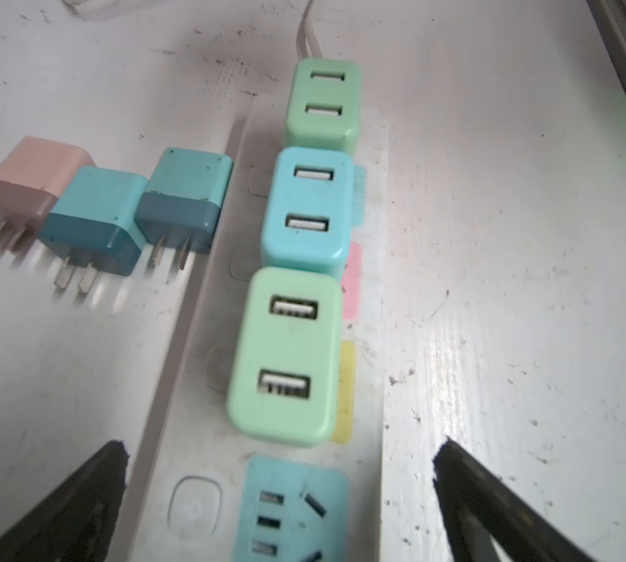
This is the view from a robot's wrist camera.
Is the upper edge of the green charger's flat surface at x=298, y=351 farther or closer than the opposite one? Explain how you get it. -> Normal (right, down, forward): [0.14, -0.38, -0.92]
Result: Farther
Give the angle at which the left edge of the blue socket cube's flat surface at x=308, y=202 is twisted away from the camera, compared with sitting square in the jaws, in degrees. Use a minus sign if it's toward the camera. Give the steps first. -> Normal (right, down, forward): [0.09, -0.42, -0.90]
Line between the fingertips: [0.99, 0.00, 0.12]
Result: 1
